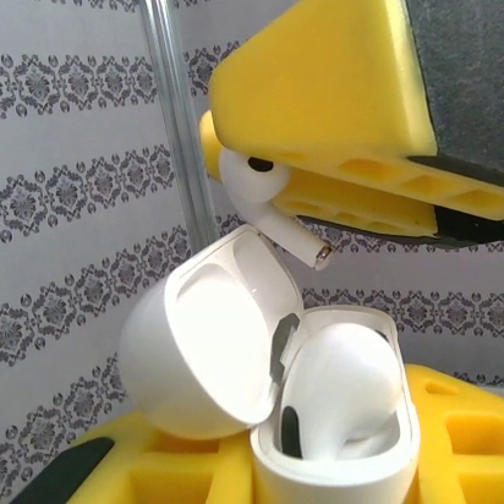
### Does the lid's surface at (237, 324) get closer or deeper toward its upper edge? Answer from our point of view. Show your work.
Normal (right, down, forward): (0.75, -0.56, -0.36)
Result: Deeper

